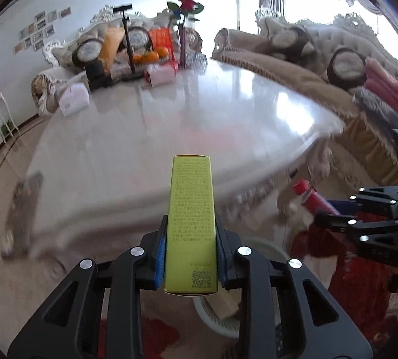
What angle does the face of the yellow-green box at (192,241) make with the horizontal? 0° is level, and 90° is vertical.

12 deg.

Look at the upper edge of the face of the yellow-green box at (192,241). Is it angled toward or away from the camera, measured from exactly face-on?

Away from the camera.

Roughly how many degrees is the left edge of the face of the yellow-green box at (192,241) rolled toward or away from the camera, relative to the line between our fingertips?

Toward the camera by 2 deg.

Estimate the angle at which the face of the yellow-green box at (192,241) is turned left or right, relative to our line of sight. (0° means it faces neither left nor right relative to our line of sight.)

Right by 4 deg.

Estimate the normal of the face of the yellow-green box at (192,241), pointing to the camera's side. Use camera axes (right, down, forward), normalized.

(0.09, -0.50, -0.86)

